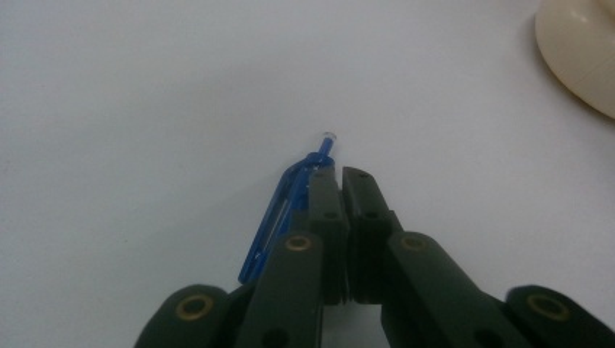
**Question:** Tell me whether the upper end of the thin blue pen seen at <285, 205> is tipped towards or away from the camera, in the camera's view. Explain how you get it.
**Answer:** Ends: upper <329, 133>; lower <239, 282>
Axis, lower to upper (right, down, forward): [0.47, -0.79, 0.39]
Result: away

